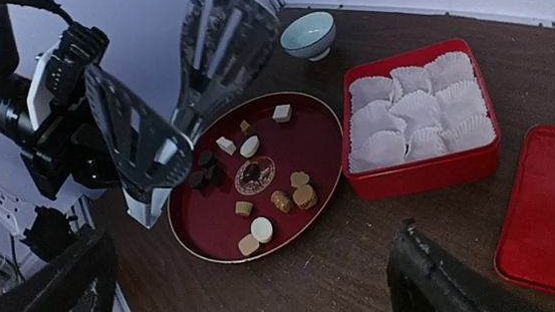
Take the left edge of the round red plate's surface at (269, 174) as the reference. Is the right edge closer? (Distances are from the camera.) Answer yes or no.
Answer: Yes
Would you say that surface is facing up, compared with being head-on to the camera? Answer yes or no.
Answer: Yes
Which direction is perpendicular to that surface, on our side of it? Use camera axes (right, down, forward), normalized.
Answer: x=-0.46, y=-0.55, z=-0.70
